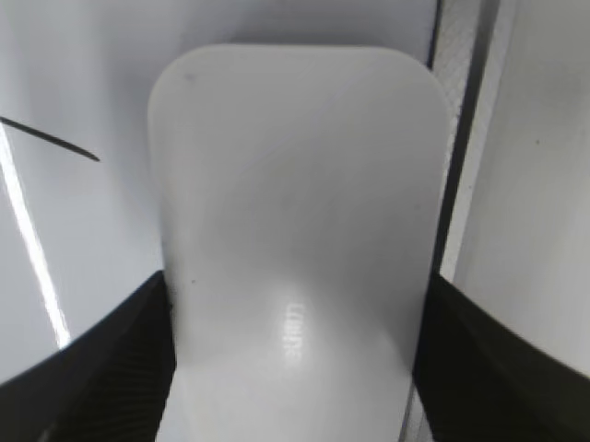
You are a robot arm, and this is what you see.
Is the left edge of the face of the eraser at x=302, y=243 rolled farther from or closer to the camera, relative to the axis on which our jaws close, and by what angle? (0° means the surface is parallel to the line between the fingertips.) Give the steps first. Normal (right, down, forward): (-0.01, 0.36, -0.93)
Line between the fingertips: (1.00, -0.01, 0.02)
Result: Farther from the camera by 2 deg
